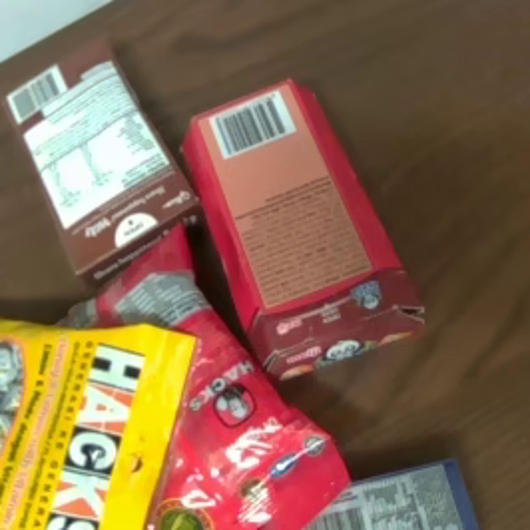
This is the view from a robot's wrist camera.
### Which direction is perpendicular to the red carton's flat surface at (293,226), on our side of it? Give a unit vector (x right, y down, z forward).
(-0.17, -0.42, -0.89)

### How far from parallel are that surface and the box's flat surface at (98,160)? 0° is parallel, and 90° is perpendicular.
6 deg

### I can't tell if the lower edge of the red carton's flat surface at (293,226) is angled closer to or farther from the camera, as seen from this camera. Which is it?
closer to the camera

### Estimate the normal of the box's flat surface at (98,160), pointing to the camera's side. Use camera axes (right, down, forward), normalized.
(-0.26, -0.37, -0.89)

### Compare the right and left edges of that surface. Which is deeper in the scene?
the left edge

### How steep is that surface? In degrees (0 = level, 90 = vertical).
4 deg

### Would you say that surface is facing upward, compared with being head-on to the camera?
yes

